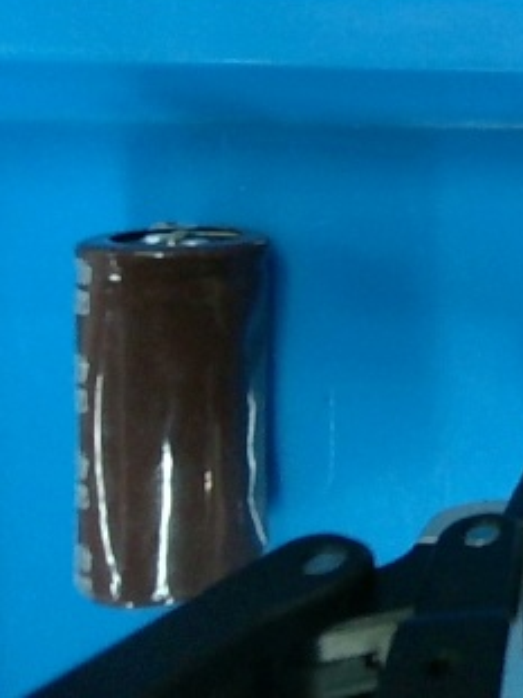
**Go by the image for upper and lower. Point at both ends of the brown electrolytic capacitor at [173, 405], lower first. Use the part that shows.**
[160, 603] and [184, 225]

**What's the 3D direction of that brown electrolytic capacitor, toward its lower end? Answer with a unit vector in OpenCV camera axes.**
x=-0.01, y=0.97, z=0.23

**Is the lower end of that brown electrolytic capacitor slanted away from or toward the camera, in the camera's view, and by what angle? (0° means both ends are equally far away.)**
Away by 17 degrees

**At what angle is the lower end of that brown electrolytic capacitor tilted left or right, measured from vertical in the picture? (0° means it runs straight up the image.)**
Left by 4 degrees

